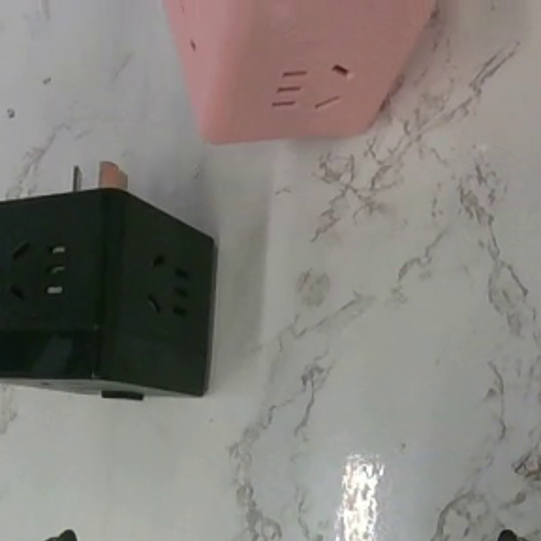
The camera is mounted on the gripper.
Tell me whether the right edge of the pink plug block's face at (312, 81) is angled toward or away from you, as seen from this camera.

away from me

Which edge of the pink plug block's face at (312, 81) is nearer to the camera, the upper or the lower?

the upper edge

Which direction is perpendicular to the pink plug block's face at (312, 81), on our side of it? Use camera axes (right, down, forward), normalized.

(0.24, 0.89, -0.38)

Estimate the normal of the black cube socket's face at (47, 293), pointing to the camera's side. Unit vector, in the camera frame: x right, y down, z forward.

(-0.45, -0.25, -0.86)

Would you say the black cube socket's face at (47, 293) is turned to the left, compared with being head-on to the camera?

yes

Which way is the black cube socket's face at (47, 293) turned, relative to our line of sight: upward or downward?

upward

